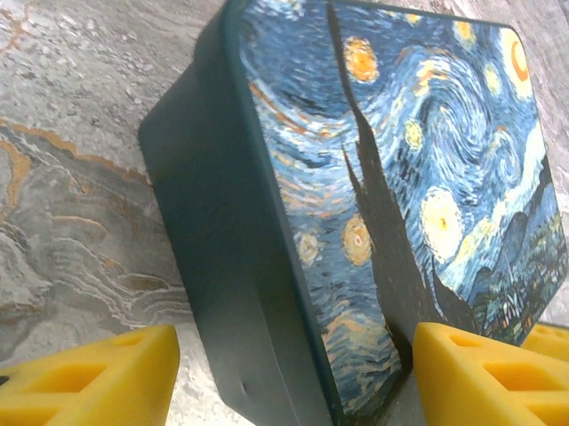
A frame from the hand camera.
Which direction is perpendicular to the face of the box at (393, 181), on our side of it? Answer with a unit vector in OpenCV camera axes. x=0.59, y=-0.09, z=-0.80
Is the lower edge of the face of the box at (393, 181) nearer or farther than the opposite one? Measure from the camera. nearer
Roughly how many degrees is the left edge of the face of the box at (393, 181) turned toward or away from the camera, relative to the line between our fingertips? 38 deg toward
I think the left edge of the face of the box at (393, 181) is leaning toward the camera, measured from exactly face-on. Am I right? yes
